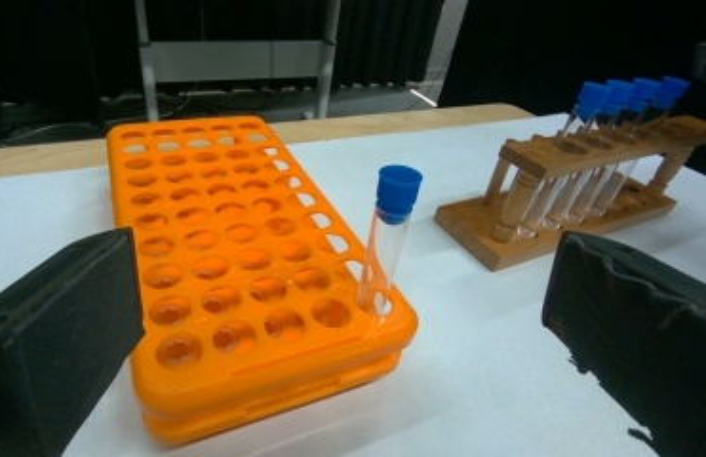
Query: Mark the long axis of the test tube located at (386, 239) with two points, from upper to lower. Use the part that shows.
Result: (404, 166) and (368, 312)
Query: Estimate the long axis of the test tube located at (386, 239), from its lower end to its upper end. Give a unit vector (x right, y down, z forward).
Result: (0.14, -0.79, -0.59)
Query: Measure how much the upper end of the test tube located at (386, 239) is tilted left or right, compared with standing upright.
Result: 2° left
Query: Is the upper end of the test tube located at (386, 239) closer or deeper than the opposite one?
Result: Closer
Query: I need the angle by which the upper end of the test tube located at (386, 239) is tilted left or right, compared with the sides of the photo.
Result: 14° right
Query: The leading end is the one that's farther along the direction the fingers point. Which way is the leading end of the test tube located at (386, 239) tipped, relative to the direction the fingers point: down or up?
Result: Down
